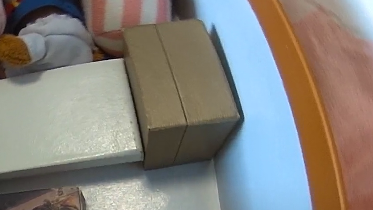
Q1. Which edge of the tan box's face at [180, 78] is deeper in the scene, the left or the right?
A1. The right edge

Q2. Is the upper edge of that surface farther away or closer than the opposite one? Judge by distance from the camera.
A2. Farther away

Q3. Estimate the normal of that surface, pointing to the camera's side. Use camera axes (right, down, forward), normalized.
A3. (0.15, -0.45, -0.88)

